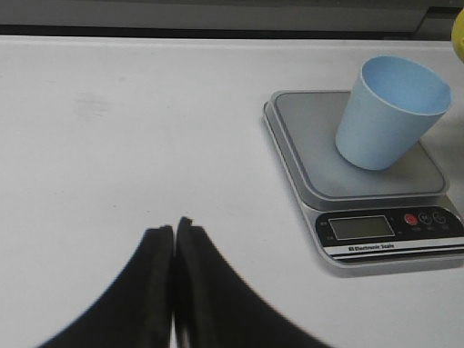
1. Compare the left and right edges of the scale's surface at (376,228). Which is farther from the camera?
Right
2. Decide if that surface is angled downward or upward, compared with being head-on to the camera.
Up
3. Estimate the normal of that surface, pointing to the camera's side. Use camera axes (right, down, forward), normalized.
x=0.23, y=-0.55, z=-0.80
